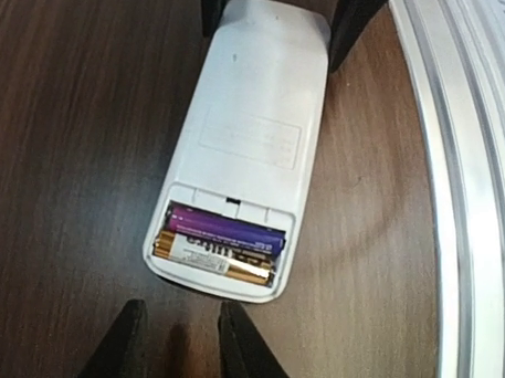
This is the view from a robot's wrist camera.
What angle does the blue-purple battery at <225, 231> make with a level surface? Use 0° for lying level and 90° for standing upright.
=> 1 degree
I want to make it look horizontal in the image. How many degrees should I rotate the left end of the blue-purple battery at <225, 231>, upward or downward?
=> turn it downward by 14 degrees
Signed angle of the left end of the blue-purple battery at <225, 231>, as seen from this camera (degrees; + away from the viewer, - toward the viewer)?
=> -1
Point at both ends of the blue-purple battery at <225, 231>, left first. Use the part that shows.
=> <167, 215> and <284, 245>
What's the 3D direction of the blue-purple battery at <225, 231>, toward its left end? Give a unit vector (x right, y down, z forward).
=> [-0.97, -0.24, -0.07]
